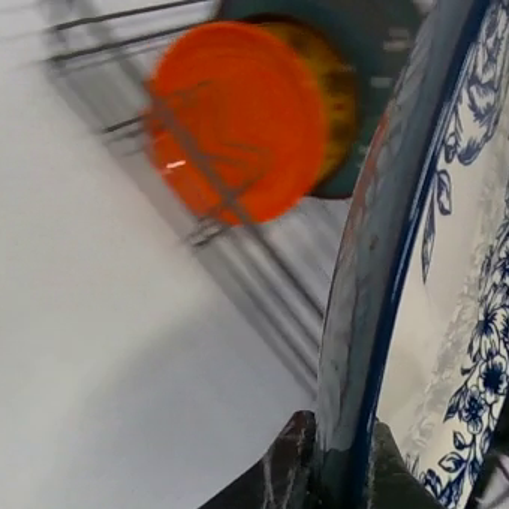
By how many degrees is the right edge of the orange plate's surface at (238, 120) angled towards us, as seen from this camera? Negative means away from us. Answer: 23
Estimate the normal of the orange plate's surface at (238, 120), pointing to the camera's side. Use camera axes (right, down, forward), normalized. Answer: (-0.37, 0.24, -0.90)
